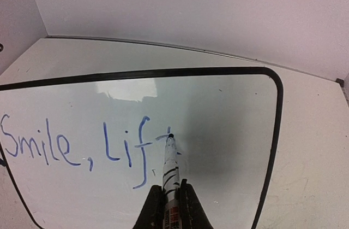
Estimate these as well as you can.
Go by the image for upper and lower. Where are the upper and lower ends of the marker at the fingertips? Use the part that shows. column 170, row 133 and column 172, row 228
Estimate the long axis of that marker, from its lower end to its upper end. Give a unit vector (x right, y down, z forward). x=-0.03, y=-0.31, z=0.95
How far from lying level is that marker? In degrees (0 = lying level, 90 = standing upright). 34 degrees.
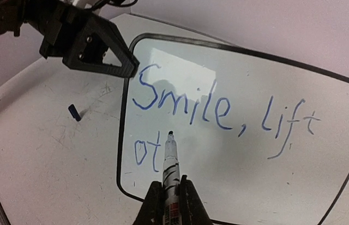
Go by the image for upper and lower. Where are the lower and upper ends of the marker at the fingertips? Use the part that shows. column 173, row 224 and column 169, row 131
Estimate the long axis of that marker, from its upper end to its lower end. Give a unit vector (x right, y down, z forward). x=0.04, y=0.42, z=-0.91
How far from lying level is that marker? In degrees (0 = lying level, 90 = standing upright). 25 degrees.
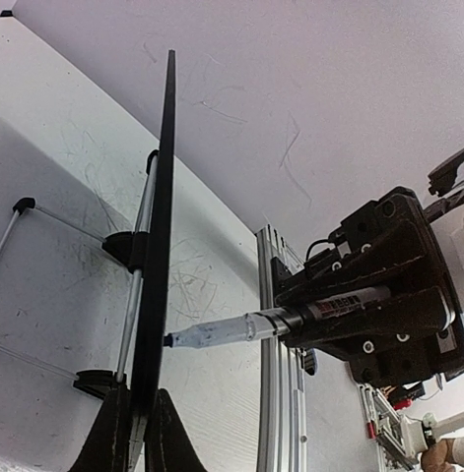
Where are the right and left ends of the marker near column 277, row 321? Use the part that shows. column 389, row 290 and column 163, row 343
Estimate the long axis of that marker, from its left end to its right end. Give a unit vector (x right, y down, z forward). x=0.85, y=-0.05, z=0.52
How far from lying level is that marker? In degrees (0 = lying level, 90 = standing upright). 29 degrees.
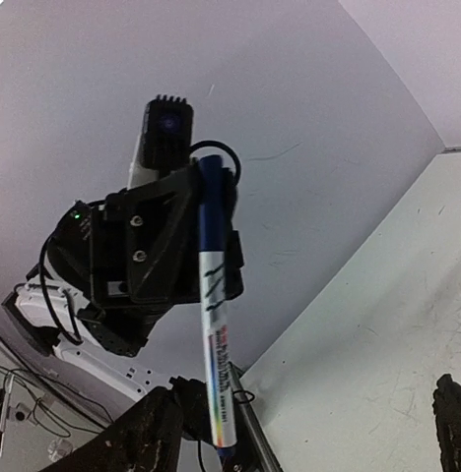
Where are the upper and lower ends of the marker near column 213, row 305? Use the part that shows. column 213, row 155 and column 225, row 455
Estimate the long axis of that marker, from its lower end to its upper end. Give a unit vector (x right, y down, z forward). x=-0.01, y=-0.99, z=0.17
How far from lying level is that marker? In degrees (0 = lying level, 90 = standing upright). 40 degrees.
